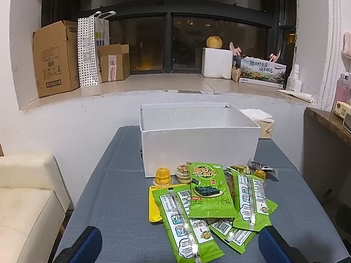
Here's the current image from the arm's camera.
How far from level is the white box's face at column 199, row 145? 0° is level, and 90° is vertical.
89°
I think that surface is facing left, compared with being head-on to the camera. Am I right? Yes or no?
No
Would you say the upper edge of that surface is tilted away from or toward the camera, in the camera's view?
Toward the camera
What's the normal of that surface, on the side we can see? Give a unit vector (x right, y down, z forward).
x=0.18, y=0.42, z=-0.89
